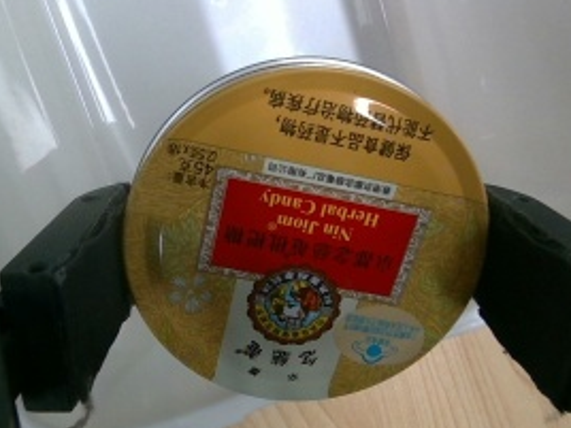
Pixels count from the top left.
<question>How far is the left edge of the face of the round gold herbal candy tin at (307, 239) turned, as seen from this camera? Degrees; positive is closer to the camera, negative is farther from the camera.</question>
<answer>7</answer>
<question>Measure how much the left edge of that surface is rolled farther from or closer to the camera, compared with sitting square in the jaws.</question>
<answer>1 degree closer</answer>
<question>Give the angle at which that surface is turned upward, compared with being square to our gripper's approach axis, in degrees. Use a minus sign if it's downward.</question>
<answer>0</answer>
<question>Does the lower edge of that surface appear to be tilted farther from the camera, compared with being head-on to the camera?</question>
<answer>yes</answer>
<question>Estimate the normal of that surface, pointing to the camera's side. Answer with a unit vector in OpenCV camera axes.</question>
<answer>x=0.08, y=0.36, z=-0.93</answer>
